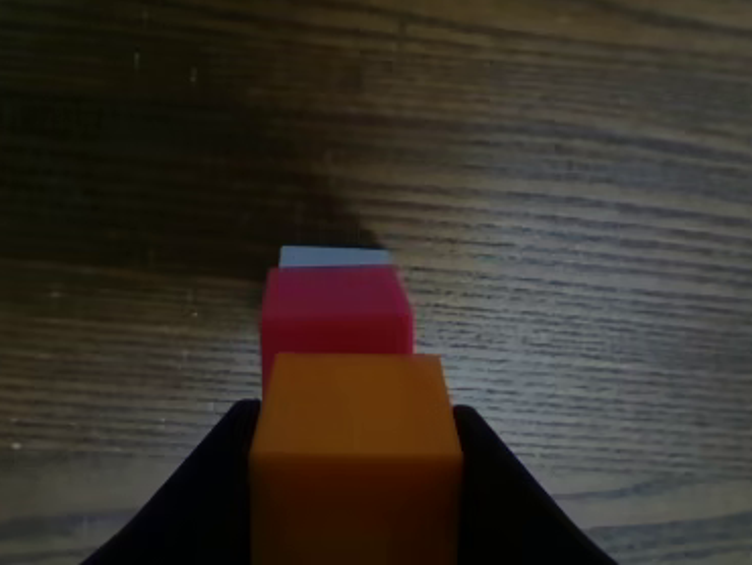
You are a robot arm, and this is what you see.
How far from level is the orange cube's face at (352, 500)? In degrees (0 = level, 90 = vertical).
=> 5°
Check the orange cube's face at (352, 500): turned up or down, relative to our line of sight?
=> down
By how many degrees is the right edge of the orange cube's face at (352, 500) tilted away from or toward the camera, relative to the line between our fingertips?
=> away from the camera by 3°
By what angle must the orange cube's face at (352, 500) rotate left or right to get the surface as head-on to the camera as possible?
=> 0°
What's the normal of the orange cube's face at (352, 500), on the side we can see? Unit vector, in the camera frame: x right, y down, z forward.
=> [0.03, 0.25, -0.97]
